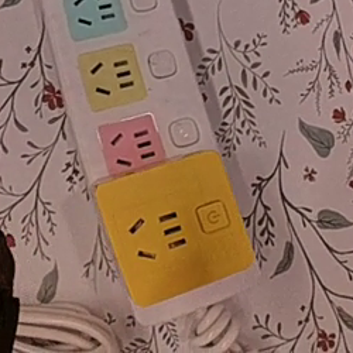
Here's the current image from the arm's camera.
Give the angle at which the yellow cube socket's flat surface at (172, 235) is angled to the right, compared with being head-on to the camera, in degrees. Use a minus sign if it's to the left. 12
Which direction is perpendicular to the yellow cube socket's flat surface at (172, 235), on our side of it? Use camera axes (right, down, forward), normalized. [0.21, 0.00, -0.98]
